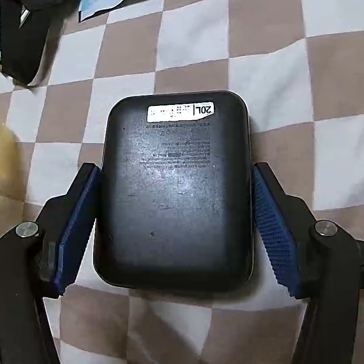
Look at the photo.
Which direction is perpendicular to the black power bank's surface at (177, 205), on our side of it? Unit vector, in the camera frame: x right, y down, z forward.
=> [-0.22, -0.12, -0.97]
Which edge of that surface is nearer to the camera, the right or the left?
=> right
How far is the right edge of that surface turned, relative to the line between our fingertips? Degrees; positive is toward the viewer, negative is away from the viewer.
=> 14
